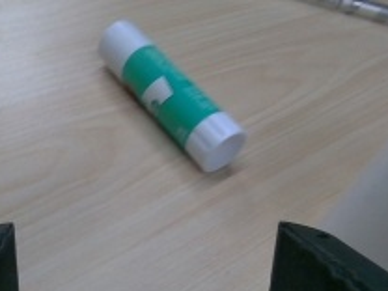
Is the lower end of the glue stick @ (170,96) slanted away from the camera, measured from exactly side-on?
No.

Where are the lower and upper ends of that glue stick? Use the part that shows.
(230,161) and (107,28)

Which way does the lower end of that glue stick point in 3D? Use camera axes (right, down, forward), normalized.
(0.61, 0.69, -0.40)

